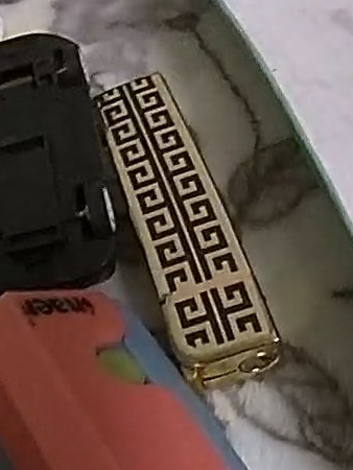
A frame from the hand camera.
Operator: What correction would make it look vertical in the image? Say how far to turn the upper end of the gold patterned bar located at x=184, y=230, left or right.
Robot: Turn it right by 20°
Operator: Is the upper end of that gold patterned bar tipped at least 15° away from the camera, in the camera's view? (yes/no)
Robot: Yes
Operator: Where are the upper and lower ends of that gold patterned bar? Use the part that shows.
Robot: x=124, y=82 and x=235, y=382
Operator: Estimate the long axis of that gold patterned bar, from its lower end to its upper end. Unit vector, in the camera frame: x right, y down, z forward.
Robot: x=-0.27, y=-0.79, z=0.55
